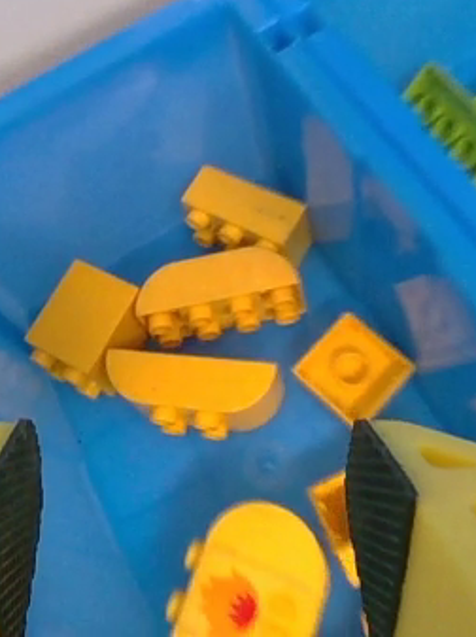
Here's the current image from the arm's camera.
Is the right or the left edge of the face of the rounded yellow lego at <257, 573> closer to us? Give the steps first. Normal (right, down, forward): (-0.17, -0.33, -0.93)
Result: The right edge
